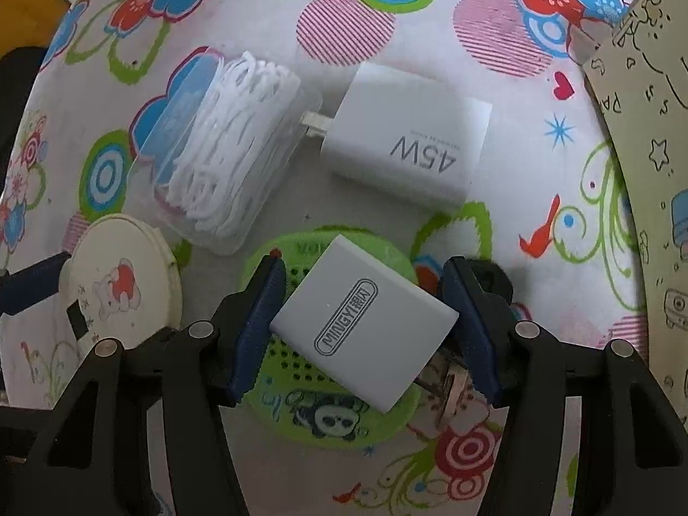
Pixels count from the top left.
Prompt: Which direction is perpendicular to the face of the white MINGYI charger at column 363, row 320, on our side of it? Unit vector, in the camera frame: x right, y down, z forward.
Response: (-0.13, -0.12, -0.98)

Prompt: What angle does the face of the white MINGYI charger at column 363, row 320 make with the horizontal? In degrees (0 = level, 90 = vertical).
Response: 4 deg

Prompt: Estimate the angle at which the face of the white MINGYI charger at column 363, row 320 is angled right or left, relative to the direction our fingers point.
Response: Left by 6 deg

